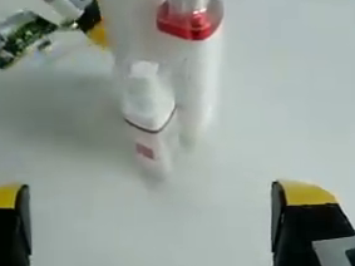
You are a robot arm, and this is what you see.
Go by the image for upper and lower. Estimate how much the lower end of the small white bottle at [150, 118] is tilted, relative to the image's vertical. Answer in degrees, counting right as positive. 10
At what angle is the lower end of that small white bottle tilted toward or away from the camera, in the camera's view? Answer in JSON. {"direction": "away", "degrees": 48}
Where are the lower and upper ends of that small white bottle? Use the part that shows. [160, 175] and [140, 61]
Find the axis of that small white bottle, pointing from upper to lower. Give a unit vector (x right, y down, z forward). x=0.05, y=0.65, z=0.75
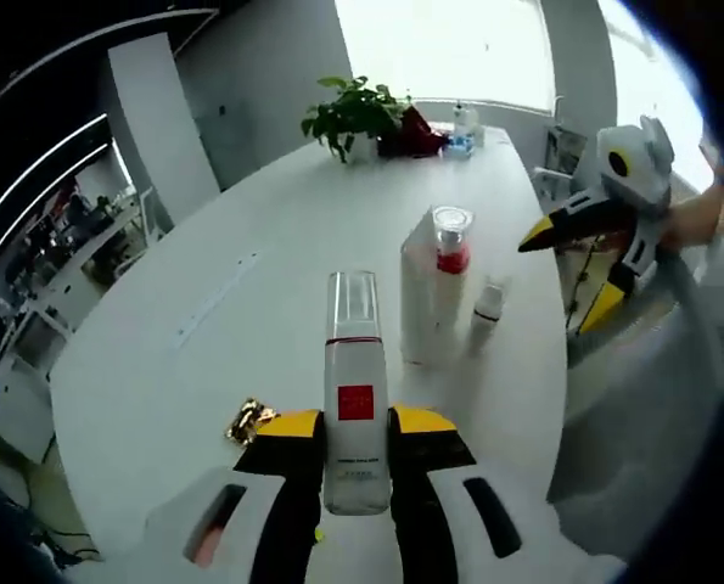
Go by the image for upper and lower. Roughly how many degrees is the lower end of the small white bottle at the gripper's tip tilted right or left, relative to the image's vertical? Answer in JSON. {"direction": "none", "degrees": 0}
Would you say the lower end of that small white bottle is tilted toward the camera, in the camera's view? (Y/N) Y
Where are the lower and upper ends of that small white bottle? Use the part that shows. [354, 515] and [355, 272]
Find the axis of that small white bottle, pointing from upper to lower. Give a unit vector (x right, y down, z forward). x=0.02, y=0.85, z=-0.53
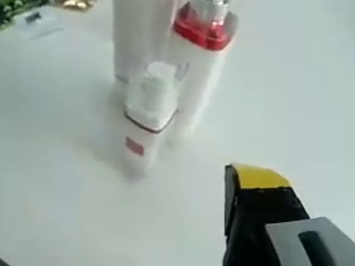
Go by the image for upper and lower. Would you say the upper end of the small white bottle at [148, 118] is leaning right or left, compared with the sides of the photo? Right.
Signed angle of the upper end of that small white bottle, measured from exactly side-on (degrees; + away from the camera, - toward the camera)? -49
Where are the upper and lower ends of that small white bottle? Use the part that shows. [158, 61] and [136, 174]
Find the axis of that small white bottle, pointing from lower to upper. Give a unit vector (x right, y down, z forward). x=0.20, y=-0.64, z=-0.74
